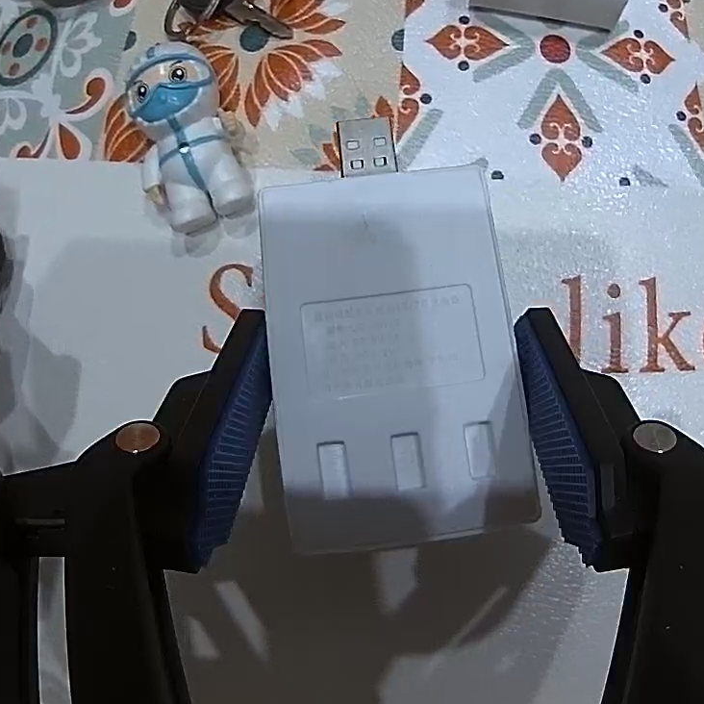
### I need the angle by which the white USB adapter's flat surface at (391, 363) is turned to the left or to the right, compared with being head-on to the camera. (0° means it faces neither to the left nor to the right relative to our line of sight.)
1 degree to the left

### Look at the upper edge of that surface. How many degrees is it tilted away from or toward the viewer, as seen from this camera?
2 degrees away from the viewer

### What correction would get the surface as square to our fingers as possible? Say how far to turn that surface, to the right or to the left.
turn it 1 degree to the right

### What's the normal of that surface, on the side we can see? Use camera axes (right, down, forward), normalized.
(-0.09, -0.06, -0.99)

